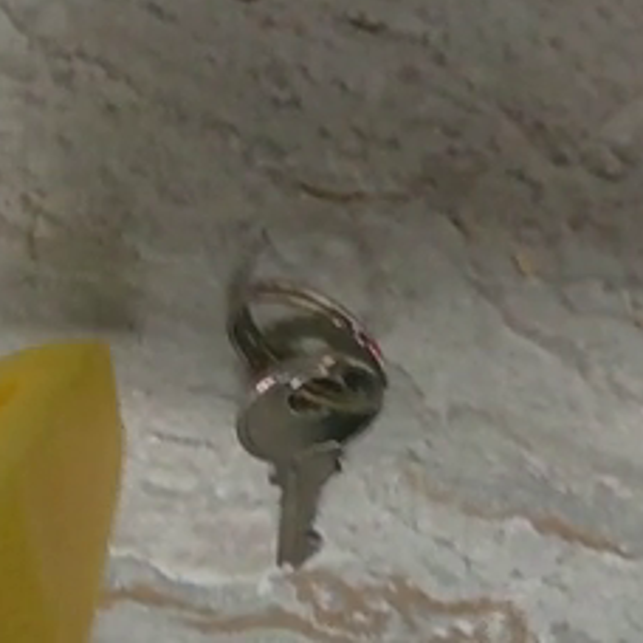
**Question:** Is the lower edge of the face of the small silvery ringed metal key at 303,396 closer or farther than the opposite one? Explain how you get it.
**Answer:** Normal (right, down, forward): (-0.03, 0.64, -0.77)
Result: farther

